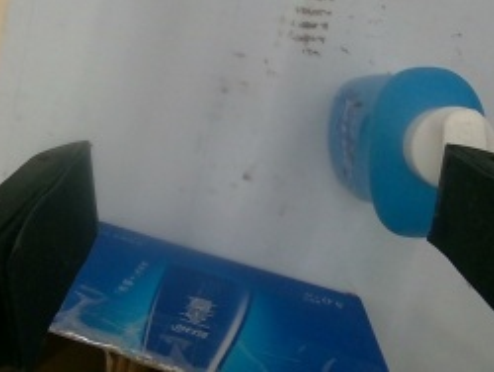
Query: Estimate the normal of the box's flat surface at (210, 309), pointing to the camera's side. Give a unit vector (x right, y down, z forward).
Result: x=0.27, y=-0.95, z=-0.18
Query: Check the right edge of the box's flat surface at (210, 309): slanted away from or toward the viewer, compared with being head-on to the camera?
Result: Away
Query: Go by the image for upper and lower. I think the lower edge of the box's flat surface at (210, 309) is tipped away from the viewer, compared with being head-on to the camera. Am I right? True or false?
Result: False
